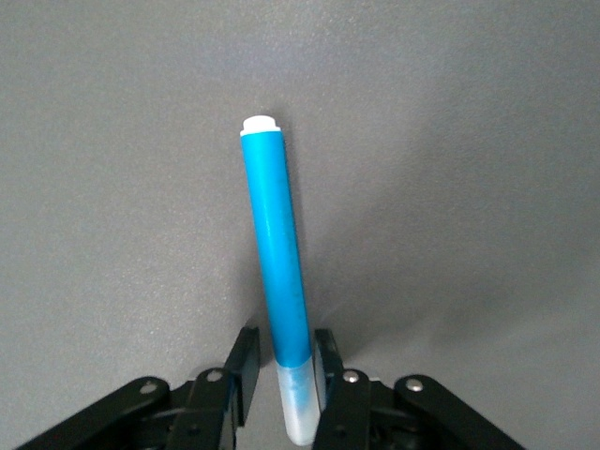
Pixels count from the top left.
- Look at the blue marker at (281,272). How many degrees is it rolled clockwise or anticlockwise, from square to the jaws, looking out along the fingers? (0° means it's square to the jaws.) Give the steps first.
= Ends: lower (308,444); upper (257,116)
Axis, upper to lower (right, down, forward): x=0.14, y=0.98, z=0.14
Fingers: x=0.00, y=-0.11, z=0.99
Result: Anticlockwise by 7°.
